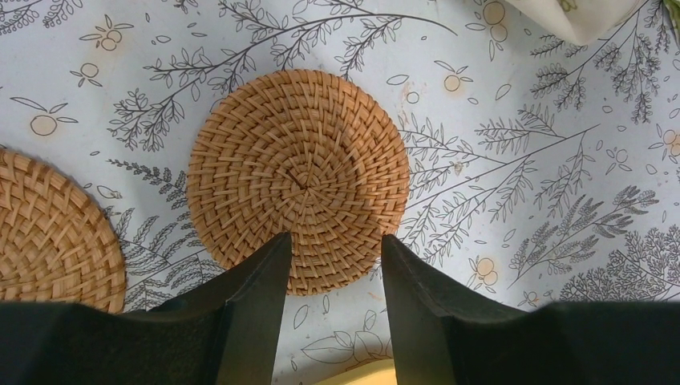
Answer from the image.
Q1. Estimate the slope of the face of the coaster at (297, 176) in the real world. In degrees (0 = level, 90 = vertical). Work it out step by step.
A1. Normal (right, down, forward): (0.19, 0.10, -0.98)
Up: (0.22, 0.08, -0.97)
Result: 2 deg

